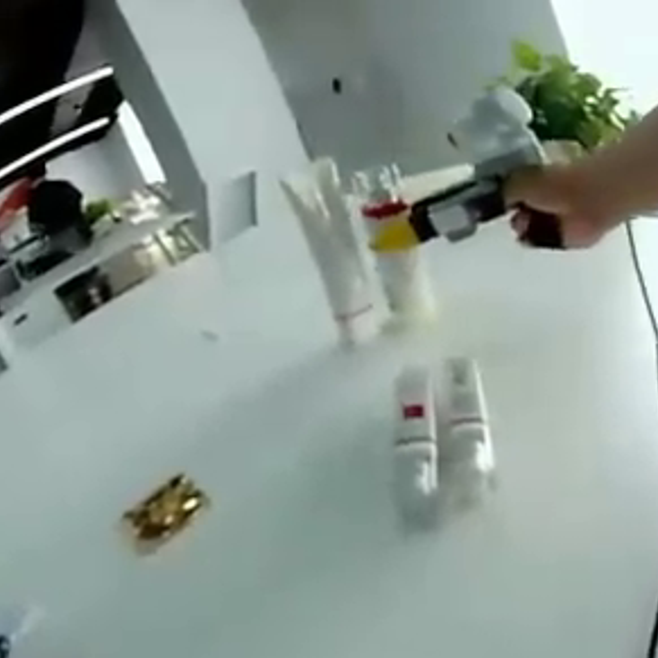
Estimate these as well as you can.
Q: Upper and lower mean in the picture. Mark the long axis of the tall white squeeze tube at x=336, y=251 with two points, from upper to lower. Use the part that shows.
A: x=305, y=162 and x=363, y=342
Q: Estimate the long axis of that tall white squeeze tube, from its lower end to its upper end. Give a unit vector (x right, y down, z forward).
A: (-0.26, -0.89, -0.38)
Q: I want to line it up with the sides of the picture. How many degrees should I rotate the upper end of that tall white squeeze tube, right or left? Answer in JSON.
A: {"turn": "right", "degrees": 18}
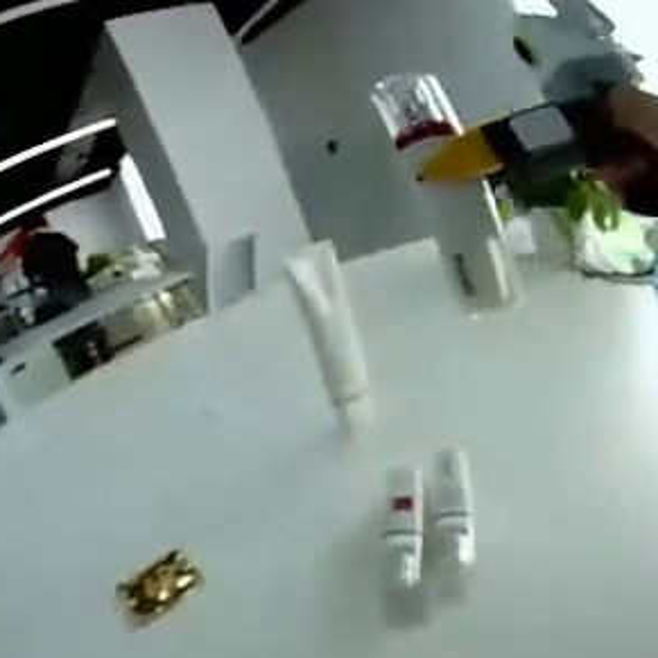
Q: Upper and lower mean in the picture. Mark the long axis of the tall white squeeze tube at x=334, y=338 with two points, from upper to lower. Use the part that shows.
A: x=304, y=246 and x=360, y=432
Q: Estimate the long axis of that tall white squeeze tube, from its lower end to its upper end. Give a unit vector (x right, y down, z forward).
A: (-0.26, -0.92, -0.28)
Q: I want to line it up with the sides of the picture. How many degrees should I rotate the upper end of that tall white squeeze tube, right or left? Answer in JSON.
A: {"turn": "right", "degrees": 17}
